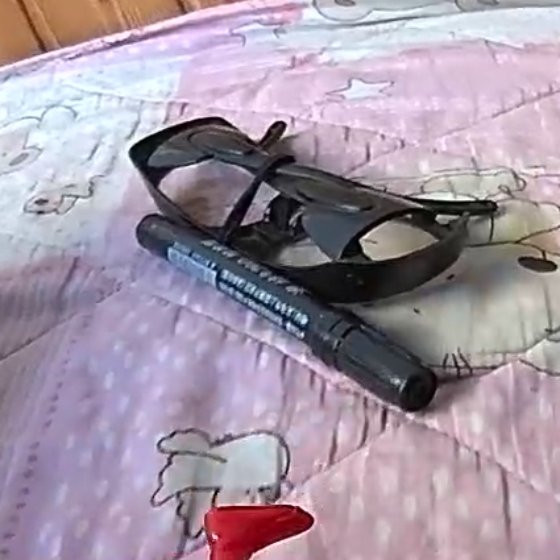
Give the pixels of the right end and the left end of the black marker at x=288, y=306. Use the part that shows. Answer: x=431, y=400 and x=140, y=221
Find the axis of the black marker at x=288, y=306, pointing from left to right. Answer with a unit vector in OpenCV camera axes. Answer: x=0.60, y=0.35, z=-0.72
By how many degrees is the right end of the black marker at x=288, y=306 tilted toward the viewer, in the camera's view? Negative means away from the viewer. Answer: 47
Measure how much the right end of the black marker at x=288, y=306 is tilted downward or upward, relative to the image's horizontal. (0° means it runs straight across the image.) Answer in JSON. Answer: {"direction": "down", "degrees": 32}
